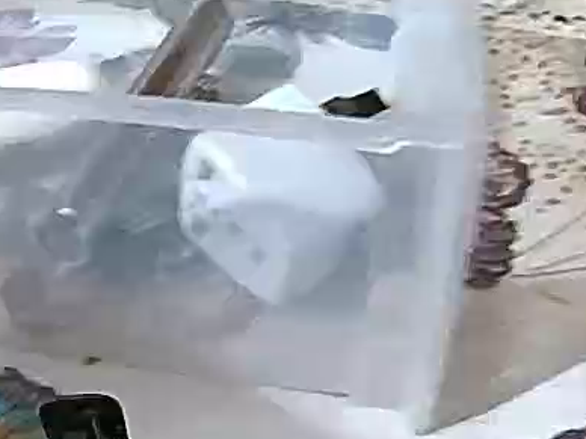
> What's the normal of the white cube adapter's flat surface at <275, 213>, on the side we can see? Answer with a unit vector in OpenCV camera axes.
x=-0.18, y=0.68, z=-0.71
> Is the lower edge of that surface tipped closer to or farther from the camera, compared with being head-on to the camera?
Farther from the camera.
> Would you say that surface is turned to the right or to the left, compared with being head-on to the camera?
To the left.
